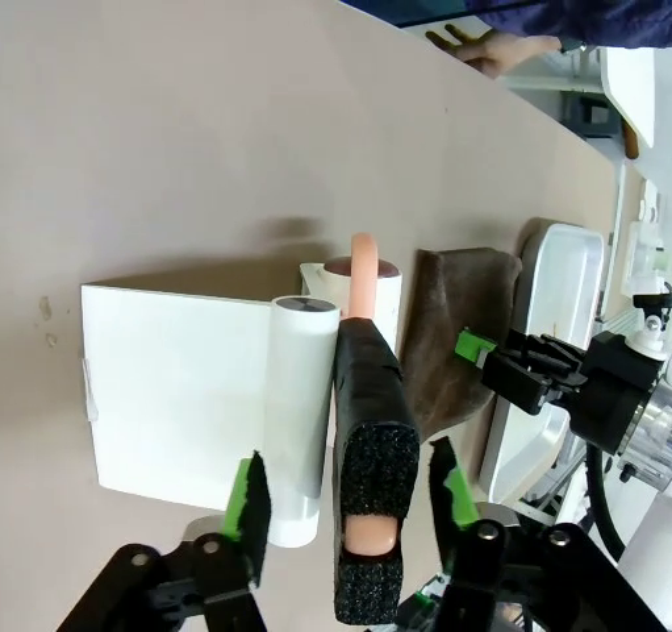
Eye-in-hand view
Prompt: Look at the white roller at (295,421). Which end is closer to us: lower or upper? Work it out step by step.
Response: Ends: upper (297,296); lower (293,547)
Axis, lower to upper (right, down, forward): x=0.04, y=-0.97, z=-0.24
Result: The upper end.

